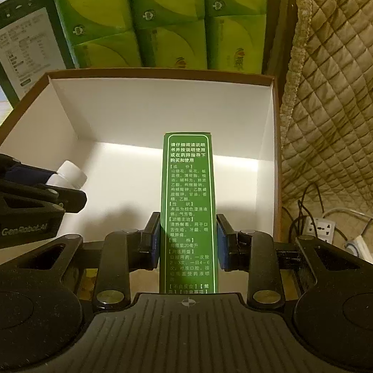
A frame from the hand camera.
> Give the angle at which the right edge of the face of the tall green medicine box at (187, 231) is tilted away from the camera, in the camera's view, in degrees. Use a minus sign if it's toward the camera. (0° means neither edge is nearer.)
0
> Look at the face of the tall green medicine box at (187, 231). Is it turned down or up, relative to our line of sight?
up
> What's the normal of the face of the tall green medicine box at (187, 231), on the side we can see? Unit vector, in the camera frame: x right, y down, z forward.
[-0.01, -0.45, -0.89]
